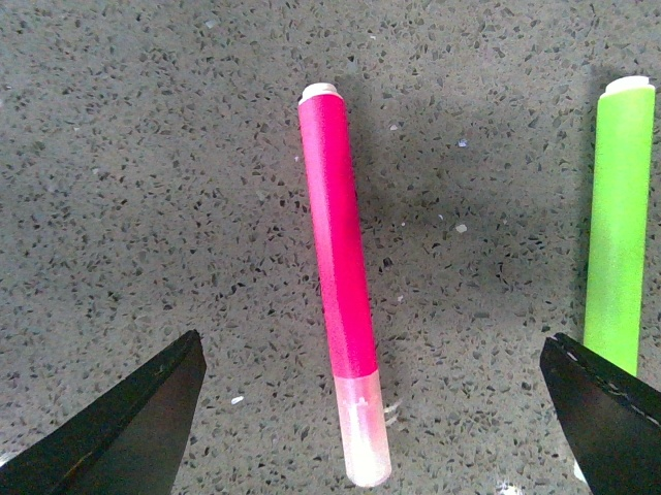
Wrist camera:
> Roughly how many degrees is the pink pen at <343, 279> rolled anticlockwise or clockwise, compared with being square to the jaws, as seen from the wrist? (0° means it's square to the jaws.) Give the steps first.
Ends: upper <320, 83>; lower <368, 486>
Axis, lower to upper (right, down, forward): [-0.12, -0.99, 0.02]
Fingers: [0.01, -0.49, 0.87]
Result: anticlockwise by 9°
